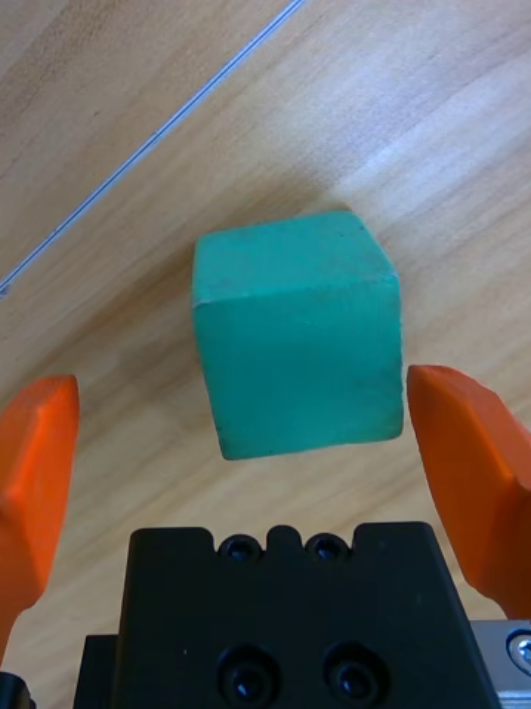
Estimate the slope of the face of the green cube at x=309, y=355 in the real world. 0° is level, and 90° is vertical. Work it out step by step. Normal (right, down, forward): [0.05, 0.51, -0.86]
Up: [0.07, 0.51, -0.86]
Result: 1°
